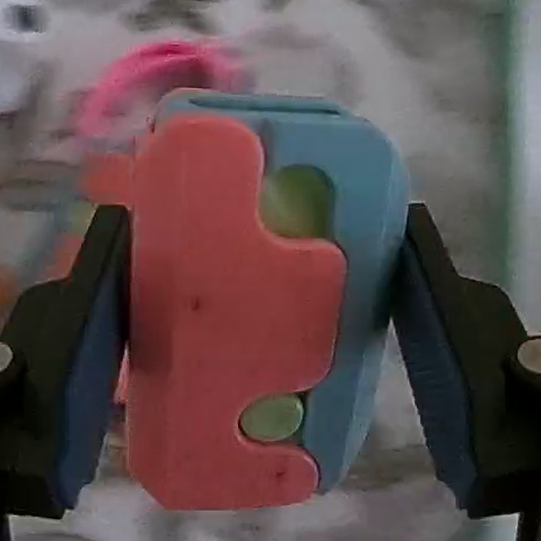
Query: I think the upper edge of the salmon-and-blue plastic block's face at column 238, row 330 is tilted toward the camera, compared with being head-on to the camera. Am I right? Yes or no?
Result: Yes.
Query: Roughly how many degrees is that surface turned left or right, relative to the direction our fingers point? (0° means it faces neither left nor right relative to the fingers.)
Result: 8° right.
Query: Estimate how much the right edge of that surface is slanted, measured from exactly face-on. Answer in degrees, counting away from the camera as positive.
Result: 8
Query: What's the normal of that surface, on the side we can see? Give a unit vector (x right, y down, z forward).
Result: [0.17, 0.28, -0.95]
